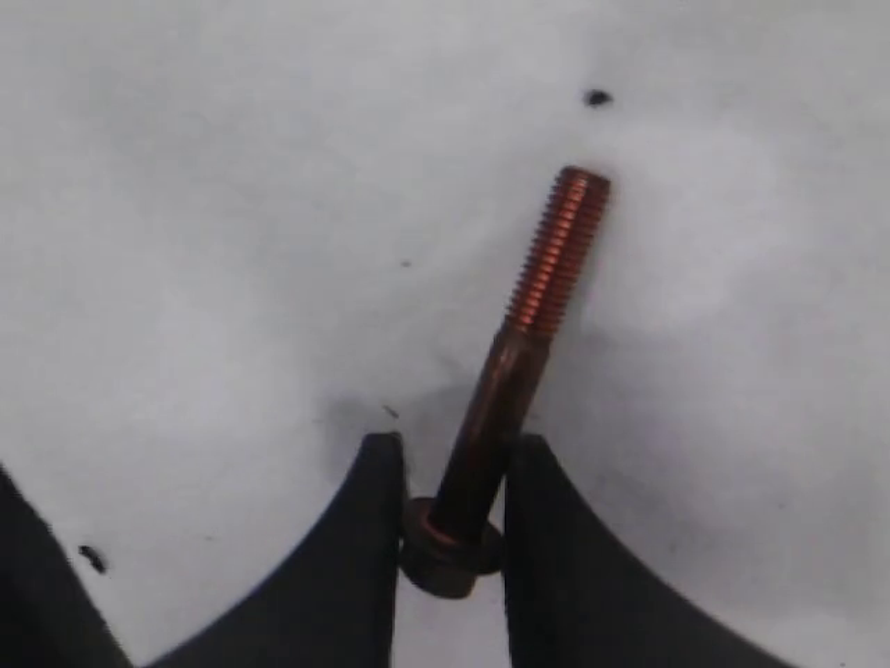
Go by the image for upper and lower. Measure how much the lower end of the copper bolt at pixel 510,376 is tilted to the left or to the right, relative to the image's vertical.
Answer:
To the left by 20 degrees
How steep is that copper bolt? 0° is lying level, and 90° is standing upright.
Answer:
17 degrees
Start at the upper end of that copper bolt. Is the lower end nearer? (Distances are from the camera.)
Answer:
No
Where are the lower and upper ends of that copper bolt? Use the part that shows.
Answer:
430,592 and 587,171
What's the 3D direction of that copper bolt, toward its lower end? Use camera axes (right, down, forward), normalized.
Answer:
[-0.33, 0.93, 0.18]
